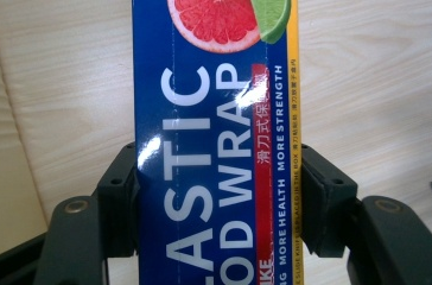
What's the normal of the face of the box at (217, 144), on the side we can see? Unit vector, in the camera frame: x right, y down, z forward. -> (0.13, -0.02, -0.99)
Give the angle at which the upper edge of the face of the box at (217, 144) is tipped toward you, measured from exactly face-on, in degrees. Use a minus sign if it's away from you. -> -1
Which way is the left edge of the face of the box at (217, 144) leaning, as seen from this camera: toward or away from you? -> toward
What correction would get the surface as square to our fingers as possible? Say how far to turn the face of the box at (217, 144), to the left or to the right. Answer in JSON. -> {"turn": "left", "degrees": 2}
